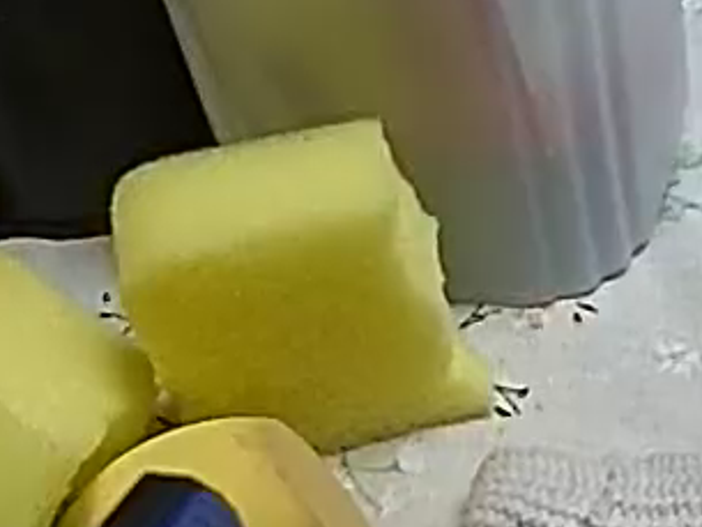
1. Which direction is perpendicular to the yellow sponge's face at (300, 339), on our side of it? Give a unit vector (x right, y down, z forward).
[0.15, 0.70, -0.70]
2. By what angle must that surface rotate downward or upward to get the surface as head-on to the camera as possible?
turn it up by 48°
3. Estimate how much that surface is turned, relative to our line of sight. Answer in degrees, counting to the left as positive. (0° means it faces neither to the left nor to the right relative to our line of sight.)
-11
